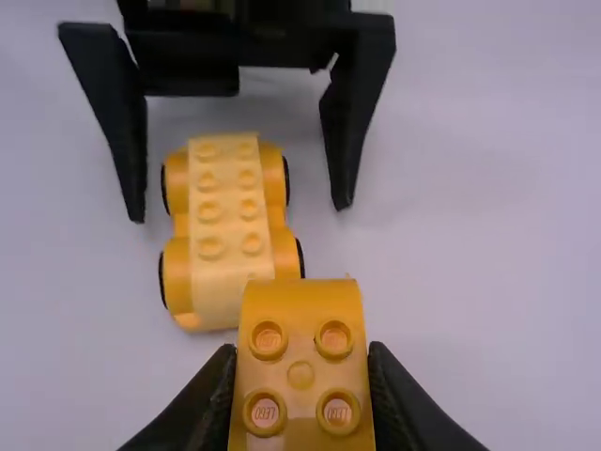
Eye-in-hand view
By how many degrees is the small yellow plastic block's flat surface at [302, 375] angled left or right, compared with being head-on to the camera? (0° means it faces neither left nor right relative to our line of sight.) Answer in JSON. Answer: {"direction": "right", "degrees": 1}
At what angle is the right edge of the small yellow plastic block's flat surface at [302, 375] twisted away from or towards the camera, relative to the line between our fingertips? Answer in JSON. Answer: {"direction": "away", "degrees": 2}
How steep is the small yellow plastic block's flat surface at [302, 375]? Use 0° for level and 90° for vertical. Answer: 5 degrees
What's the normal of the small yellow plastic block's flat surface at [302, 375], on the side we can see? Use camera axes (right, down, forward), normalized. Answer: [0.01, -0.50, -0.86]
